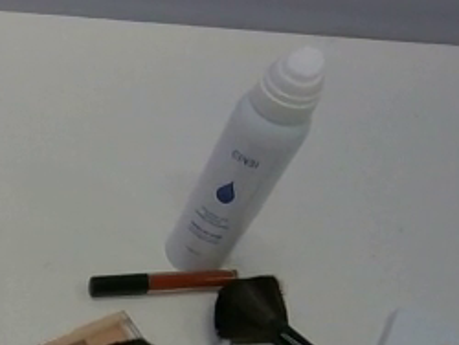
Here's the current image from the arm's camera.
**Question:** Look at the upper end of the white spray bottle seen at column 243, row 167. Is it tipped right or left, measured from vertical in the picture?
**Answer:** Right.

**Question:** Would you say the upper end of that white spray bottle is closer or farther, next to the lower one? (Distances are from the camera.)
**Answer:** Closer.

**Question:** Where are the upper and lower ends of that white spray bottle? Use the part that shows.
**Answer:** column 313, row 48 and column 183, row 270

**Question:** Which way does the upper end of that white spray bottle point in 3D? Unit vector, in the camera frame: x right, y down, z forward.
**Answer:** x=0.37, y=-0.71, z=-0.60

